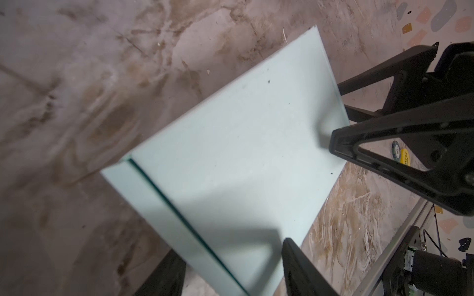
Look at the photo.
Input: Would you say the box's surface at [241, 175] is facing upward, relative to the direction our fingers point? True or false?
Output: True.
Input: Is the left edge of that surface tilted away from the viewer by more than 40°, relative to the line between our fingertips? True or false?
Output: False.
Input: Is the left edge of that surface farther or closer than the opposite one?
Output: Closer.
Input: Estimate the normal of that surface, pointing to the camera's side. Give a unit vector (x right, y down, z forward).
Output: x=0.54, y=-0.06, z=-0.84
